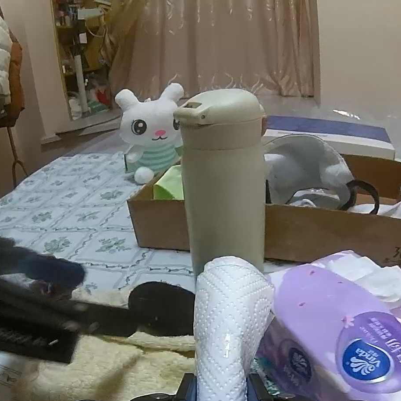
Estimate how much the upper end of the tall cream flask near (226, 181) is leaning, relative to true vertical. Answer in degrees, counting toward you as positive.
-1
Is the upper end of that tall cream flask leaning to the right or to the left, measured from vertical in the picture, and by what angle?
2 deg left
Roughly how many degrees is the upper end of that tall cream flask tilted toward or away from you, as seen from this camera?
22 deg toward
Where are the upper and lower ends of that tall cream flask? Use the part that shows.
(223, 89) and (228, 275)
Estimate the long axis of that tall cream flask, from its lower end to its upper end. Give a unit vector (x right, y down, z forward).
(-0.06, -0.92, -0.40)
